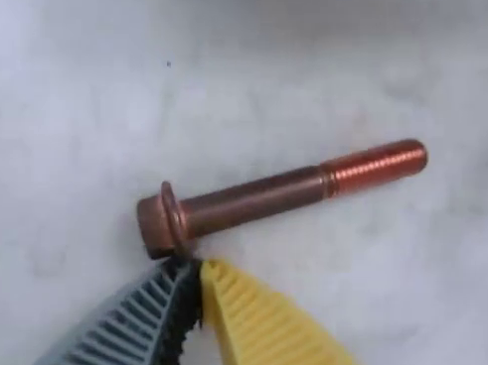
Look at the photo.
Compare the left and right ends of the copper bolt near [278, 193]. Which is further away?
Right.
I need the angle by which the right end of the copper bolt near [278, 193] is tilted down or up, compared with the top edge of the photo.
Up by 15 degrees.
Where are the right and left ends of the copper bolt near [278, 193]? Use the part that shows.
[427, 152] and [140, 231]
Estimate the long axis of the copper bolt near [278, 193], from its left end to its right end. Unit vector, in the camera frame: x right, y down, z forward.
(0.95, -0.26, 0.19)
